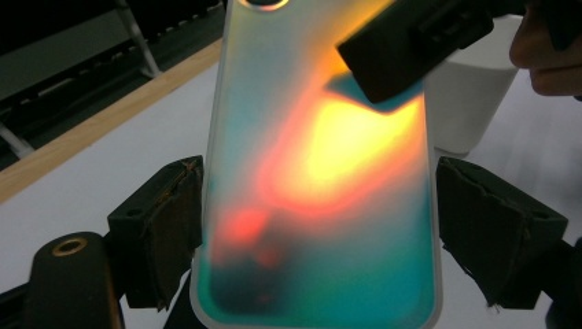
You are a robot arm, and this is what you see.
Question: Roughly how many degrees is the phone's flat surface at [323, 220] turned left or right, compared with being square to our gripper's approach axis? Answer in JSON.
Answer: {"direction": "left", "degrees": 1}

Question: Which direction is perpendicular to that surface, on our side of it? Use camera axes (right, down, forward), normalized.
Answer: (-0.01, -0.14, -0.99)

